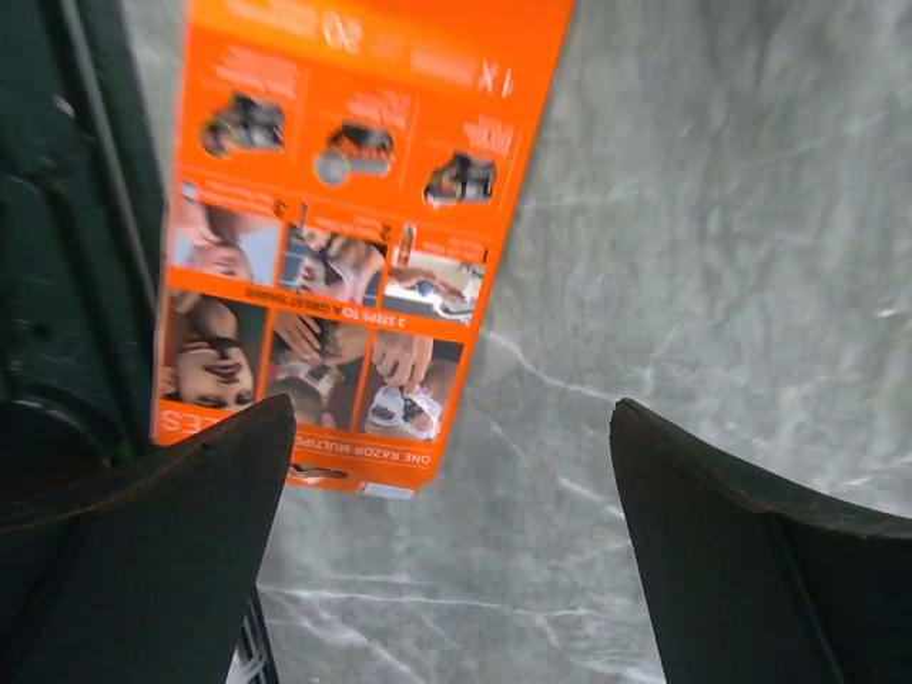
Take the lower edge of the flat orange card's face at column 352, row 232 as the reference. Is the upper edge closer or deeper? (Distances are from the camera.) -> closer
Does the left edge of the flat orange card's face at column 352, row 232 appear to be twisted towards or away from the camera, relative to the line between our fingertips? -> towards the camera
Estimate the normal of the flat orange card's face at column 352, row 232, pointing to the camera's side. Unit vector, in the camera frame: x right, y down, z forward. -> [0.12, 0.40, -0.91]
